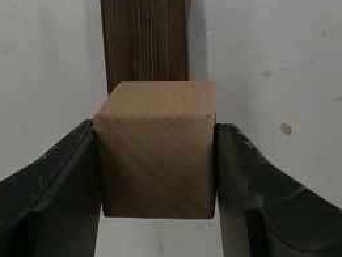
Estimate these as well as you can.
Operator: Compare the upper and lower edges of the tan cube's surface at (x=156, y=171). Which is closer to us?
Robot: Upper.
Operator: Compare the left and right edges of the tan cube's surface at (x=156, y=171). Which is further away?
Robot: Left.
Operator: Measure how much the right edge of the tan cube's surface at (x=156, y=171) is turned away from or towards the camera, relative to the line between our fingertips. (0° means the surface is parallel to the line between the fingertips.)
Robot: Towards by 9 deg.
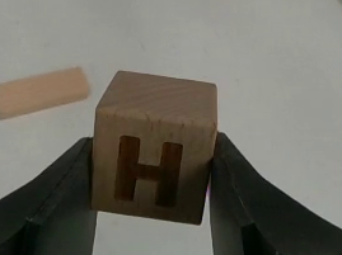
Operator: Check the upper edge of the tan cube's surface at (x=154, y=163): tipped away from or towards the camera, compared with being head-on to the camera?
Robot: Towards.
